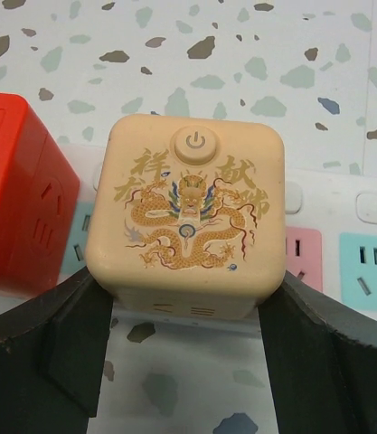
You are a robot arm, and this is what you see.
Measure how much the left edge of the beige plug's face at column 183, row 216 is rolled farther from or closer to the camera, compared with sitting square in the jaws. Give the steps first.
Normal (right, down, forward): [0.00, -0.37, -0.93]
Line between the fingertips: [1.00, 0.00, 0.00]
Result: 0 degrees
